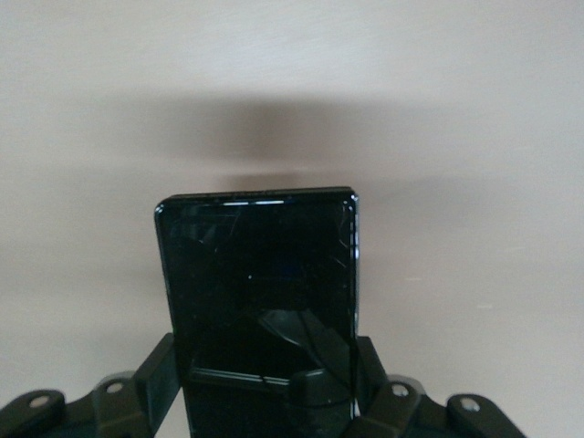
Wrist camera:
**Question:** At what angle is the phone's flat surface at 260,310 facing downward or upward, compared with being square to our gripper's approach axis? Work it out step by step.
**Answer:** Normal (right, down, forward): x=-0.07, y=0.21, z=-0.97
Fingers: x=0.00, y=-0.11, z=0.99
Result: downward by 6°

